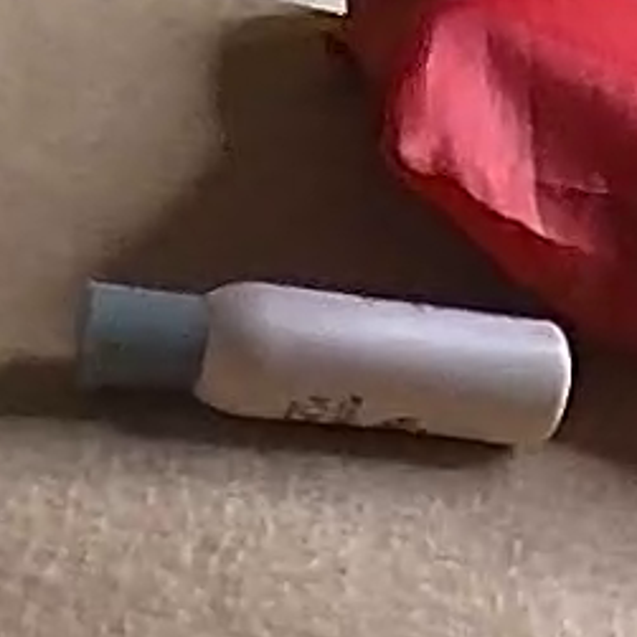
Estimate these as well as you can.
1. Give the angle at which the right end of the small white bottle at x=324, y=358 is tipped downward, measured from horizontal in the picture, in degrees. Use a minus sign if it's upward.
8
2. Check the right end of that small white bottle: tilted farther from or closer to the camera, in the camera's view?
farther
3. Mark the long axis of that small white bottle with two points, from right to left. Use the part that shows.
x=567, y=399 and x=79, y=329
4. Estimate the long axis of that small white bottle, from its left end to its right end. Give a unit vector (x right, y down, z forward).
(0.96, 0.16, 0.22)
